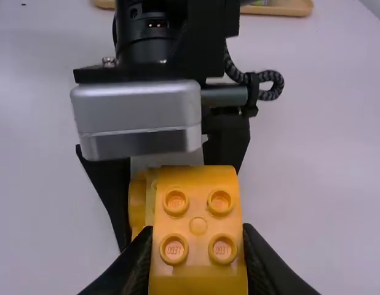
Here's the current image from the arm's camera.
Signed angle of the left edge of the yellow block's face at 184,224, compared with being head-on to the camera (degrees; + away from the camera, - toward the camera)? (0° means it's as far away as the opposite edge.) 0
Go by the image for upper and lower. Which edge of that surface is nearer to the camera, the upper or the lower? Lower
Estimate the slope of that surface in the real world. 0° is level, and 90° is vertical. 3 degrees
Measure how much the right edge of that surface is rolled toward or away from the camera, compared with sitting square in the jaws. 4 degrees away
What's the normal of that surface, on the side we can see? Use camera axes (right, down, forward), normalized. [0.03, -0.56, -0.83]
